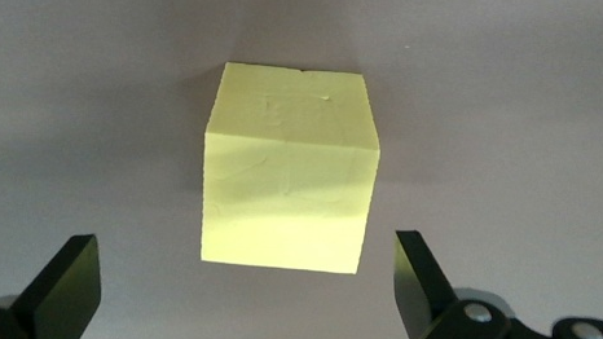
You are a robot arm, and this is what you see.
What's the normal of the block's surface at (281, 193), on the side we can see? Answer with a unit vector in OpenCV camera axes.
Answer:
x=0.00, y=0.58, z=-0.82
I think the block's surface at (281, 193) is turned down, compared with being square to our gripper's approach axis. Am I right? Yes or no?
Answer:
yes
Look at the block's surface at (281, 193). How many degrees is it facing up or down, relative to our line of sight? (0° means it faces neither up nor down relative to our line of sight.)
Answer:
down by 38 degrees
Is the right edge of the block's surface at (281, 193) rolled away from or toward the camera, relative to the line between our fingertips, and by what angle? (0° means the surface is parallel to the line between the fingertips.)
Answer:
toward the camera by 3 degrees
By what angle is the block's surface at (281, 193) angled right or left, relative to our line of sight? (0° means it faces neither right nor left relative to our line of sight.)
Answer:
left by 3 degrees
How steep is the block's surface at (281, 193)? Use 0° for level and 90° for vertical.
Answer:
2 degrees
